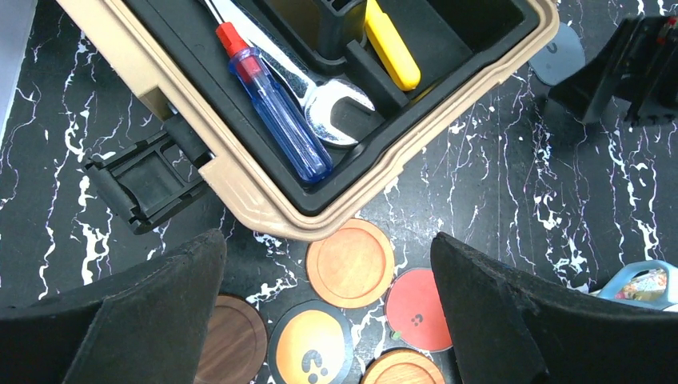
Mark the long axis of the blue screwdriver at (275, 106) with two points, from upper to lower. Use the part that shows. (221, 24) and (323, 178)
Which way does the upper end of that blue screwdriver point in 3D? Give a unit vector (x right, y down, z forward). x=-0.55, y=-0.83, z=0.08
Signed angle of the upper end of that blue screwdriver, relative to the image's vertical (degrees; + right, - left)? -33
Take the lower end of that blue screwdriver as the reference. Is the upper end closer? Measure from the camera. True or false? false
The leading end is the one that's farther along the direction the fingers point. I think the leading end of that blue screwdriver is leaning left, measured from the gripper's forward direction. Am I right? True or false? true
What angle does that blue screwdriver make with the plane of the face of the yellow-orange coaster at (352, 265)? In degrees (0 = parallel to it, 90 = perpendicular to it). 1 deg
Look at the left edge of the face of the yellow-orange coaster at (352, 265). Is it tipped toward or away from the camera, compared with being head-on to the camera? toward
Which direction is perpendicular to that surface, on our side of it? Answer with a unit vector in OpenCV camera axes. x=0.16, y=-0.18, z=-0.97
